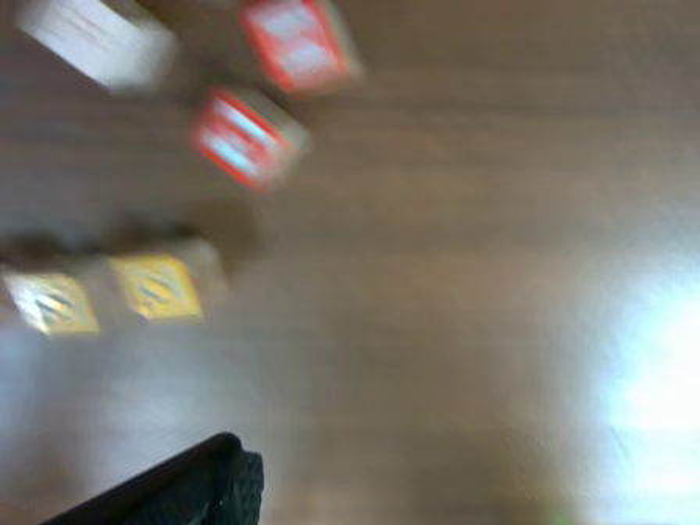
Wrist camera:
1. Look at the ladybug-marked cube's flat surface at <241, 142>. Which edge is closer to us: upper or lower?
Upper.
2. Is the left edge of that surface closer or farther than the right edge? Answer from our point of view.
Farther.
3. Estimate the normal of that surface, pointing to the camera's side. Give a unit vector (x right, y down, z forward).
x=-0.22, y=0.36, z=-0.91
